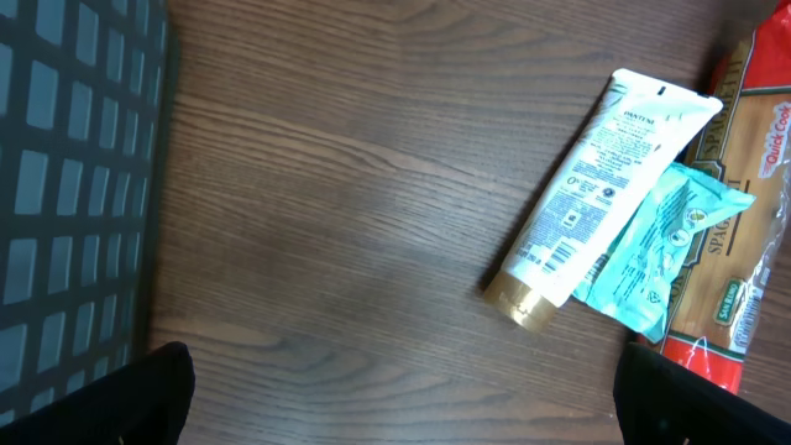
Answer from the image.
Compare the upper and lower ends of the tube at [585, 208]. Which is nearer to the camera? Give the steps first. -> Ends: lower [508, 316]; upper [675, 81]
Axis, upper to lower (right, down, forward): (-0.61, 0.78, -0.11)
Result: lower
